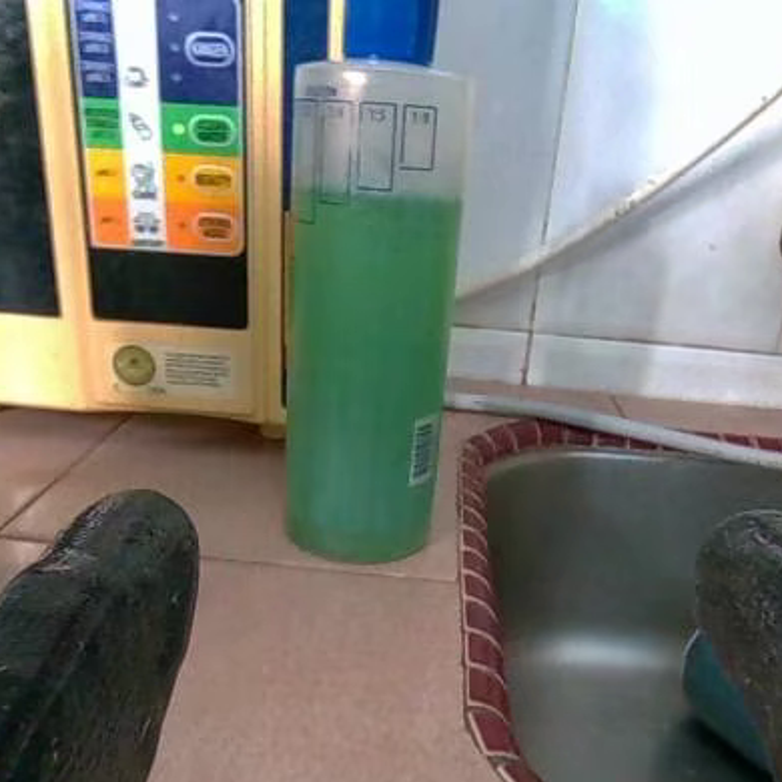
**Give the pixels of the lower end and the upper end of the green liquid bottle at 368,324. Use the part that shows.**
349,560 and 390,63

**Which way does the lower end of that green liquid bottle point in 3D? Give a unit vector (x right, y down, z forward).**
(-0.09, 0.95, 0.29)

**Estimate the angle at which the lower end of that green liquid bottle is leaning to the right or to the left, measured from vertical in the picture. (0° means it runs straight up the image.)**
left by 5 degrees

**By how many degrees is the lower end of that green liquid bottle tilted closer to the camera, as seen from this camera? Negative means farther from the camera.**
-13

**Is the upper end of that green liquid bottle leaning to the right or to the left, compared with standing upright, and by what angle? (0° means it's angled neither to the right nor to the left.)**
right by 1 degree

